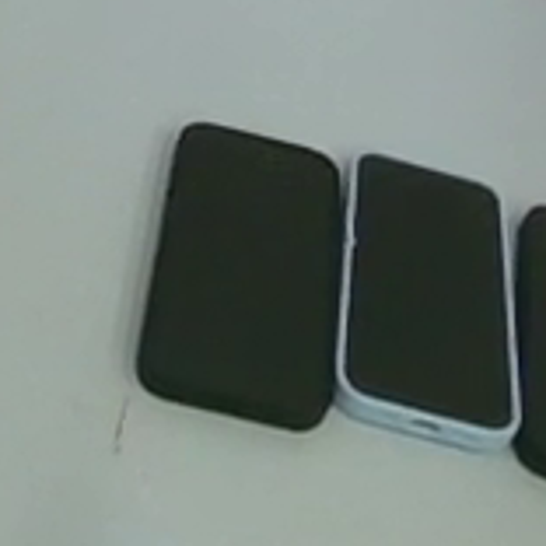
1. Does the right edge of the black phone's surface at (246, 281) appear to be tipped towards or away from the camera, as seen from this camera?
away
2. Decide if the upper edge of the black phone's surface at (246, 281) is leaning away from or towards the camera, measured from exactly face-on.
away
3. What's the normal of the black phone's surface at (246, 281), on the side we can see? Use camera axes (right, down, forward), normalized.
(0.29, -0.65, -0.70)
